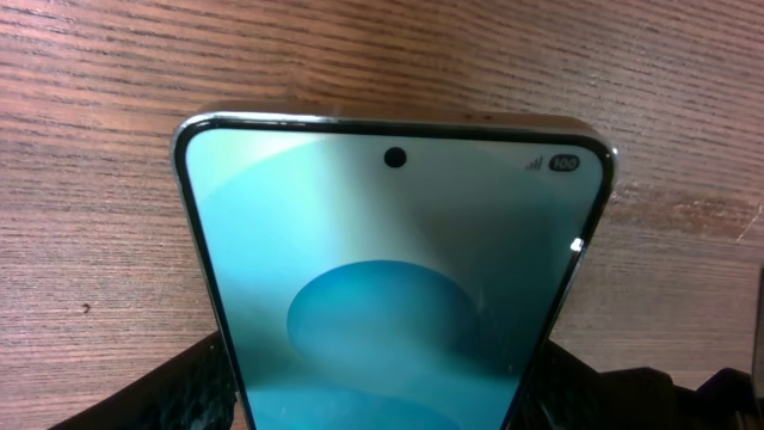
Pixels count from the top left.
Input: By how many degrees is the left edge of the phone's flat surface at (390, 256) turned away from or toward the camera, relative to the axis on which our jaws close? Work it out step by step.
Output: Normal (right, down, forward): x=0.02, y=0.49, z=-0.87
Line between the fingertips: x=1.00, y=0.01, z=0.00
Result: 1° toward
